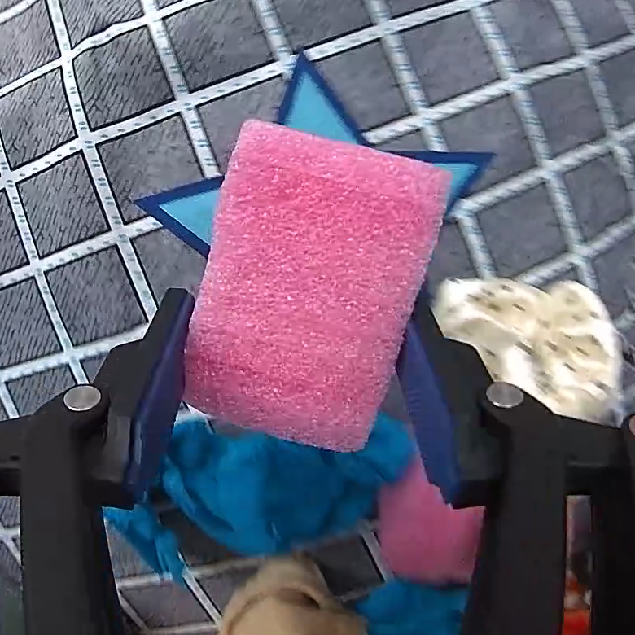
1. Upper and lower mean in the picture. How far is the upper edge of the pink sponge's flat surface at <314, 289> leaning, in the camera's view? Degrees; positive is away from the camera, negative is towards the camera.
-12
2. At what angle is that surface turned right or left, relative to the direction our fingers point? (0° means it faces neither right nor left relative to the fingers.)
Left by 6 degrees.
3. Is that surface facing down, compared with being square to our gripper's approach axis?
No.
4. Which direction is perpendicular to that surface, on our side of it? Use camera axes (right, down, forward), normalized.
x=-0.03, y=0.27, z=-0.96
